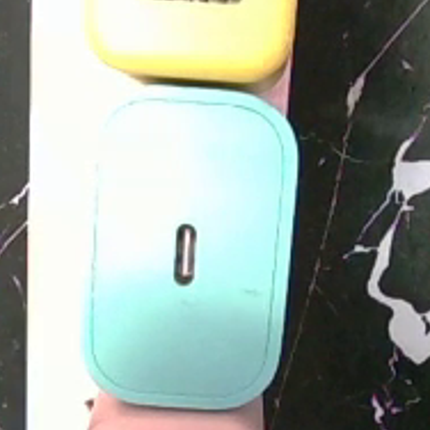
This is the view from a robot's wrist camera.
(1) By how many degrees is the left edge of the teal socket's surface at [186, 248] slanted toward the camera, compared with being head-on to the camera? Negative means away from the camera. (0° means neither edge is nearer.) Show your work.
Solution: Normal (right, down, forward): [0.03, 0.12, -0.99]
Result: 0
